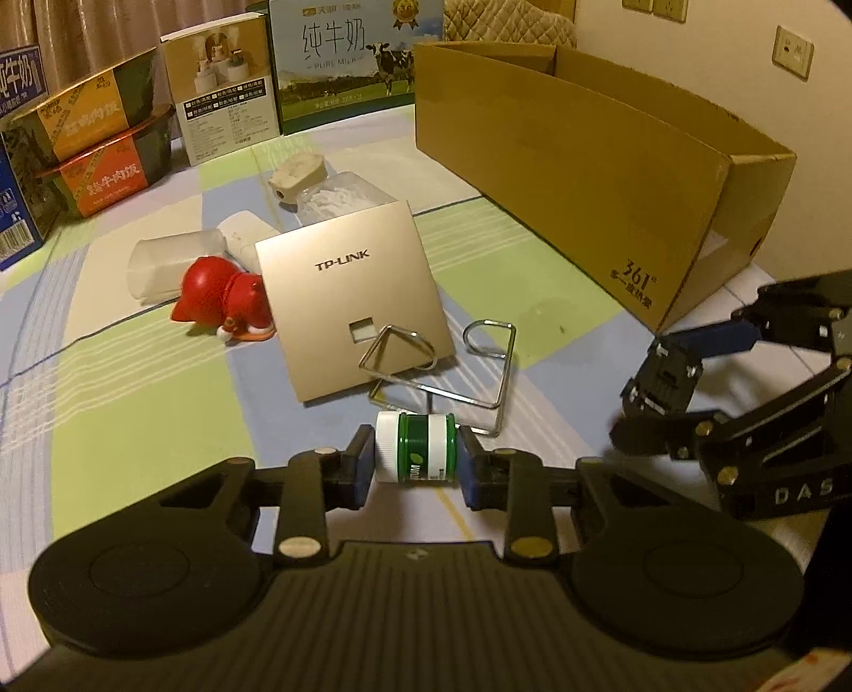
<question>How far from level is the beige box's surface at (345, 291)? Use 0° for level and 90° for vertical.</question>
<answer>39°.</answer>
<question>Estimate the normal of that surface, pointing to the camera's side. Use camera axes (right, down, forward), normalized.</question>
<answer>[0.16, -0.03, -0.99]</answer>
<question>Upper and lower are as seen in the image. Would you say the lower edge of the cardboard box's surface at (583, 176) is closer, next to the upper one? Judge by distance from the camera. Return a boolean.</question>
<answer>False</answer>
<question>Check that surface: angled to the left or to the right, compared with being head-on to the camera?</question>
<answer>Left.</answer>
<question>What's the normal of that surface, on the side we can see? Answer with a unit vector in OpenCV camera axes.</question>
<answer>[-0.87, 0.40, -0.29]</answer>
